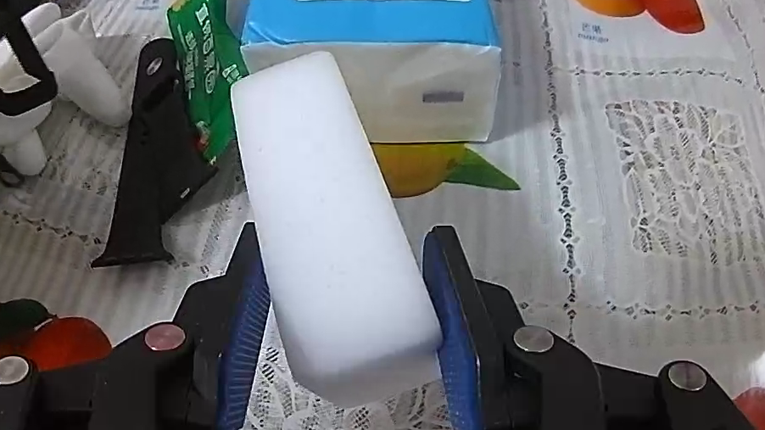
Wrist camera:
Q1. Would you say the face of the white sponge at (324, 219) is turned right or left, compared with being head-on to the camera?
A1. left

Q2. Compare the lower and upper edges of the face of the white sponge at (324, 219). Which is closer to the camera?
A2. the lower edge

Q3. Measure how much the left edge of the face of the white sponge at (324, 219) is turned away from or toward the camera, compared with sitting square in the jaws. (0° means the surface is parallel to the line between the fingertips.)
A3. 12 degrees away from the camera

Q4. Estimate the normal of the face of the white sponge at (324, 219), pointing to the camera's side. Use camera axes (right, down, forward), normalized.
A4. [-0.15, -0.44, -0.88]

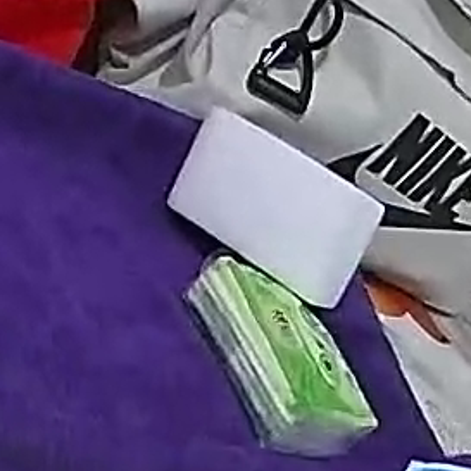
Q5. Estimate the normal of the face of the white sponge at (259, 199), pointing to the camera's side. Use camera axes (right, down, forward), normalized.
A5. [-0.37, -0.14, -0.92]

